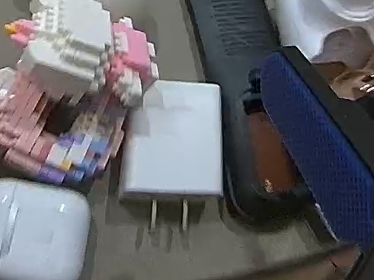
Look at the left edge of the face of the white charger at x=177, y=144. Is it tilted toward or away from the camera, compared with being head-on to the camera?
toward
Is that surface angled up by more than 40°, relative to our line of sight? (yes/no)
no
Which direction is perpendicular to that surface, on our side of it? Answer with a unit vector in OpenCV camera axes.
(0.26, -0.28, -0.92)
